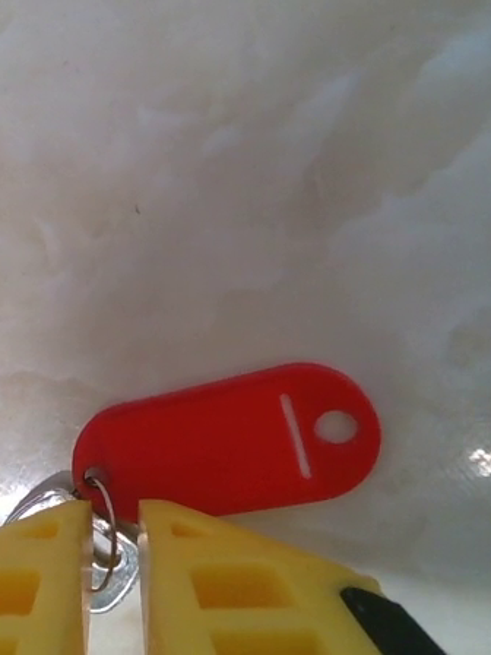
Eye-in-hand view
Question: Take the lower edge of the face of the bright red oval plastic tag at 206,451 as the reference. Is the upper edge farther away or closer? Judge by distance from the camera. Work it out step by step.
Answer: Normal (right, down, forward): (-0.06, 0.20, -0.98)
Result: Closer.

